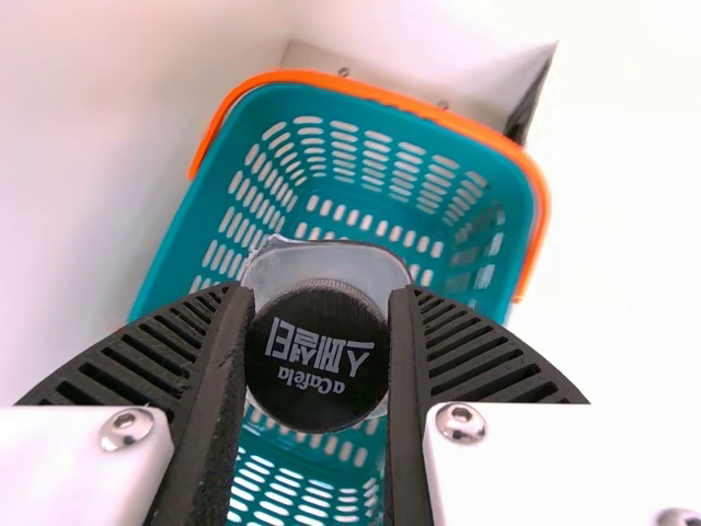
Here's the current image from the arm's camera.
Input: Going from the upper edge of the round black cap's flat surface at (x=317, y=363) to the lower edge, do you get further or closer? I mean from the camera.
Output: Further
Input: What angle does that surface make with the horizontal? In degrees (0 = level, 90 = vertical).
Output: 14°
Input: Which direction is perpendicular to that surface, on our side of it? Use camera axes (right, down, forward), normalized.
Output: [0.01, 0.08, -1.00]
